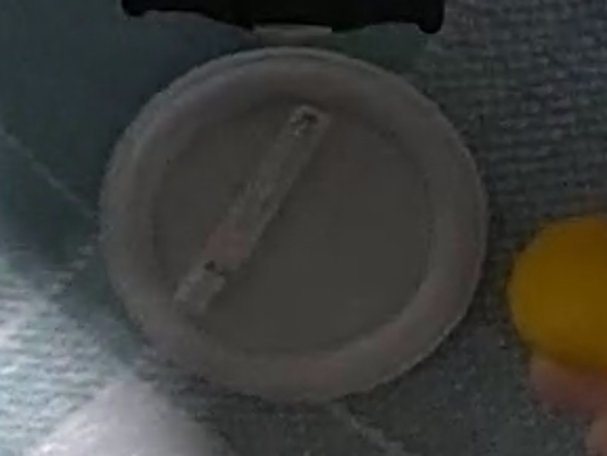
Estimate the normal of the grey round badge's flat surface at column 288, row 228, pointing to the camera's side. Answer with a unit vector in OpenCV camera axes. [-0.15, 0.11, -0.98]
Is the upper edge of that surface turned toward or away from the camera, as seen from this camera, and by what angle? 6 degrees toward
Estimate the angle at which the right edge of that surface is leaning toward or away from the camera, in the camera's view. 10 degrees toward
